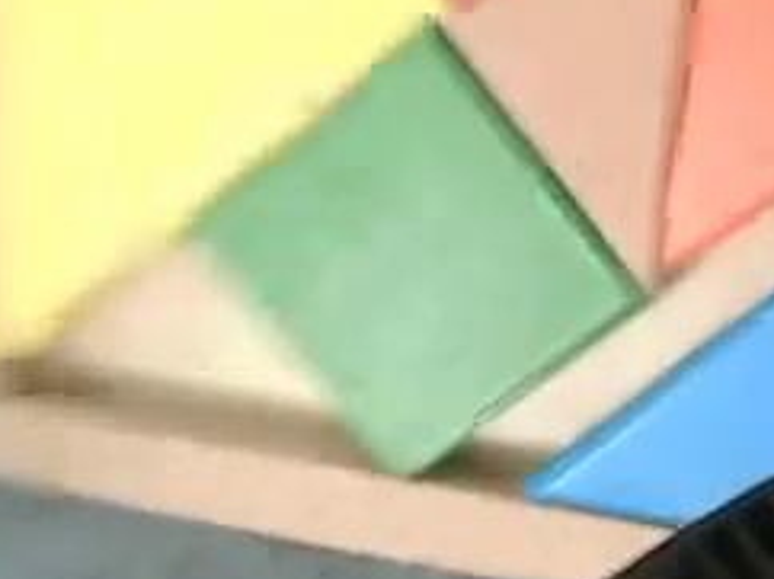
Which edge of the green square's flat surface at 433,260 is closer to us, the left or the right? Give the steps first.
Normal (right, down, forward): (-0.48, 0.24, -0.85)
Result: The right edge
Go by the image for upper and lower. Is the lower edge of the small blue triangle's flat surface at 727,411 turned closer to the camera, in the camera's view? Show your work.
Normal (right, down, forward): (-0.43, 0.31, -0.85)
Result: No
